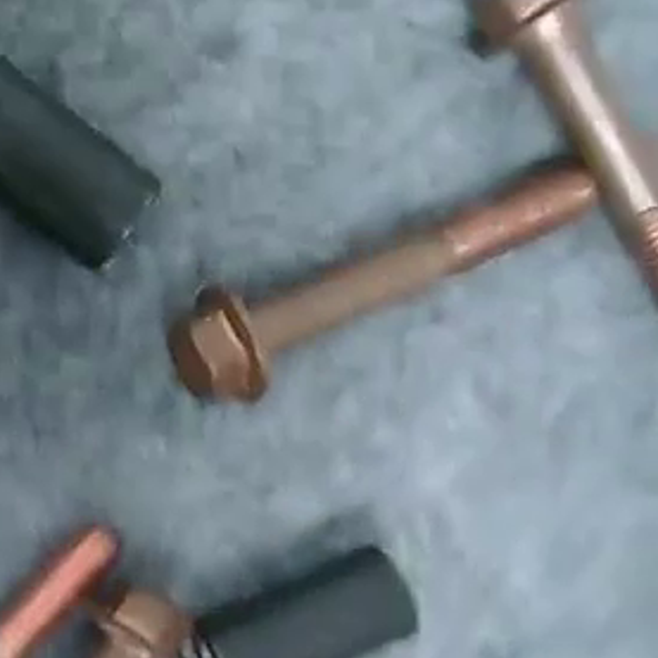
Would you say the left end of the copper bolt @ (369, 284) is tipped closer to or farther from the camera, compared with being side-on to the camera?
closer to the camera

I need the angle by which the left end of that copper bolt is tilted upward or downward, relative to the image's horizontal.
downward by 23 degrees

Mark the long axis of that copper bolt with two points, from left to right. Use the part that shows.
(175, 367) and (597, 187)

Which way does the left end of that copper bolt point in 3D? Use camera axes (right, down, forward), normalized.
x=-0.81, y=0.34, z=-0.47

